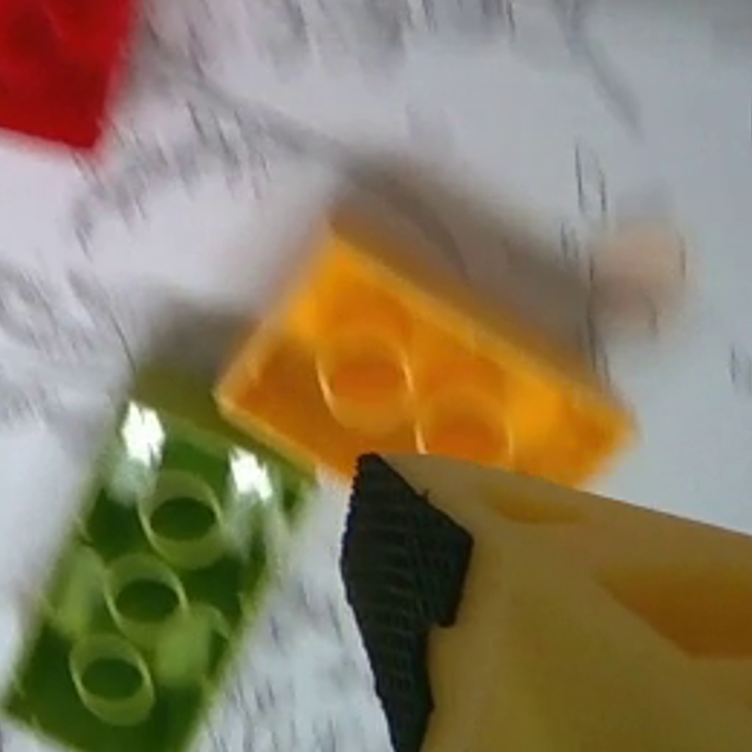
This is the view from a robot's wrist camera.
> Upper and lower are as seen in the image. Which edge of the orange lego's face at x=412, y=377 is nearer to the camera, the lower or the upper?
upper
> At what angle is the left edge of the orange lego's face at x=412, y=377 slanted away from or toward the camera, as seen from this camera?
toward by 5 degrees
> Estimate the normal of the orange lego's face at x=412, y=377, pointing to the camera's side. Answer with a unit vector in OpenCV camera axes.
x=0.05, y=0.33, z=-0.94
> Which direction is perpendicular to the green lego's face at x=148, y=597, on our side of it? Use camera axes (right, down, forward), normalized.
x=-0.01, y=0.29, z=-0.96
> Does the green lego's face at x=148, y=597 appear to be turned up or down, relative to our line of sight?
down
